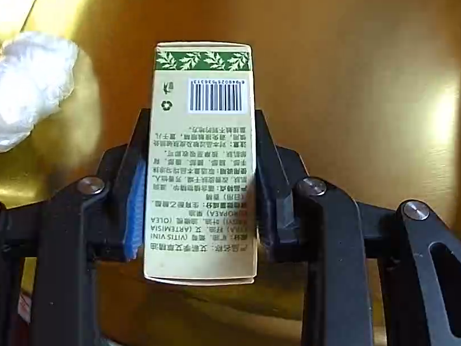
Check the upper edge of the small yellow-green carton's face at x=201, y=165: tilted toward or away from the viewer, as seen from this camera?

Away from the viewer.

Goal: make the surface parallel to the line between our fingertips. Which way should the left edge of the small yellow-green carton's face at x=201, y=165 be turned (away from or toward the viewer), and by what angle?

Turn it 5 deg toward the viewer.

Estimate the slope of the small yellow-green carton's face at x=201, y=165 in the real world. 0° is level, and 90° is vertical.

8 deg.

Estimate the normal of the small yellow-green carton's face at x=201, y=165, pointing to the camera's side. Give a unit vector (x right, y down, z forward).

[0.00, -0.12, -0.99]

